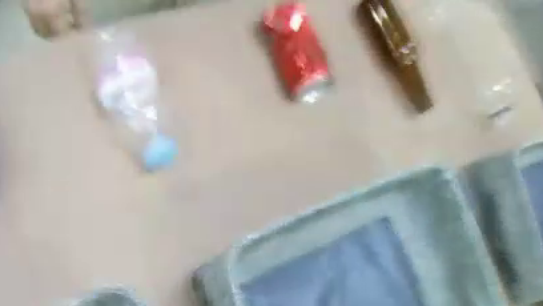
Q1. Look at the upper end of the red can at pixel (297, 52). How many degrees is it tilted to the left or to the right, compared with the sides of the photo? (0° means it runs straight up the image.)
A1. 19 deg left.

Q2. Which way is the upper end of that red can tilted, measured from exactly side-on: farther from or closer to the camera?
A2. Farther.

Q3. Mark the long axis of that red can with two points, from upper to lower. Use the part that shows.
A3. (280, 4) and (314, 101)

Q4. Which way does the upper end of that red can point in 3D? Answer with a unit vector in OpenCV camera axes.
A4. x=-0.33, y=-0.92, z=0.20

